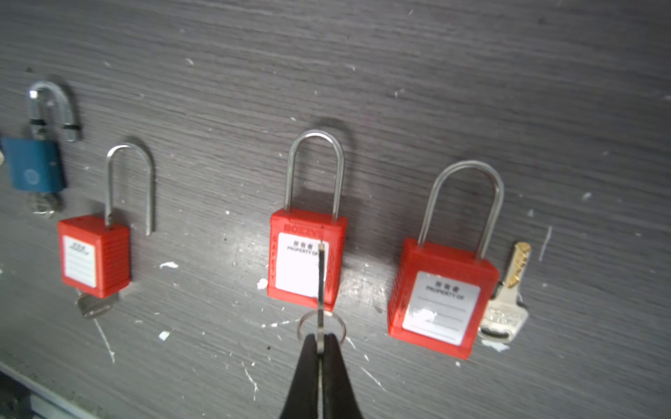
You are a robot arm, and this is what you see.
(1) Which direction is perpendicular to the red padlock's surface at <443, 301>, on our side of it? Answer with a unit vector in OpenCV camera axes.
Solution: [-0.19, 0.21, -0.96]
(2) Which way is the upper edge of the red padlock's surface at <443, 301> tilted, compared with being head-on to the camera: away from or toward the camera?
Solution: Toward.
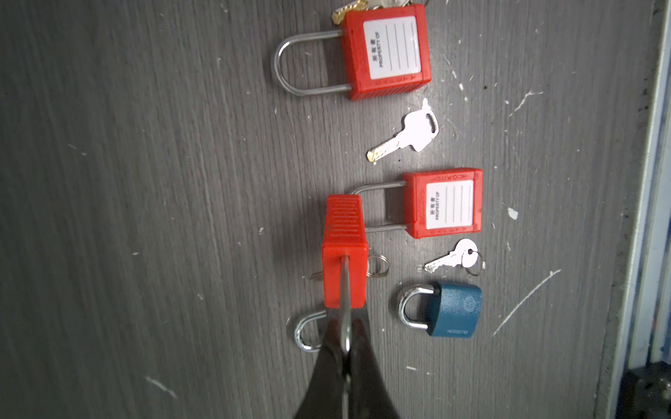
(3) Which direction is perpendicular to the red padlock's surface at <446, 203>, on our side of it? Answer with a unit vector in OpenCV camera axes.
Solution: [0.14, 0.19, -0.97]
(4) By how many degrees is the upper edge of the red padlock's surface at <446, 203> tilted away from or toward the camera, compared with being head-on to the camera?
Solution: Toward by 12 degrees.
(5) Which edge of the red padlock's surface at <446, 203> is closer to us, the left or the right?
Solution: Left.
